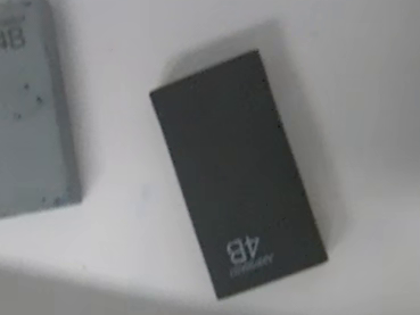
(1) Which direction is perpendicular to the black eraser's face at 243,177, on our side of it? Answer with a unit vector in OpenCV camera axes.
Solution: (-0.06, 0.04, -1.00)
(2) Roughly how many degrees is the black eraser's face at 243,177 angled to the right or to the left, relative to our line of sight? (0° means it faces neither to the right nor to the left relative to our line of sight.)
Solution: 1 deg left.
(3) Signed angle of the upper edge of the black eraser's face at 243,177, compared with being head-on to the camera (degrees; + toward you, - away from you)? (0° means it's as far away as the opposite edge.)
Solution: 4
